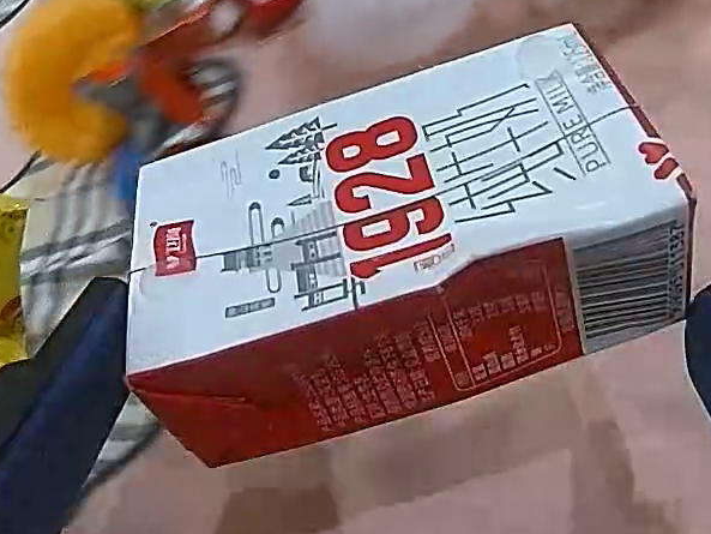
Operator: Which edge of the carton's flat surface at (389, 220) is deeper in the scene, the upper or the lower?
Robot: Upper.
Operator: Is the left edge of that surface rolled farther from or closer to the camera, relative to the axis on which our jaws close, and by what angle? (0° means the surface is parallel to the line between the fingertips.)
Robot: Farther by 13 degrees.
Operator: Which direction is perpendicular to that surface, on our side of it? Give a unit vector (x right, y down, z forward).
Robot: [-0.27, -0.57, -0.77]
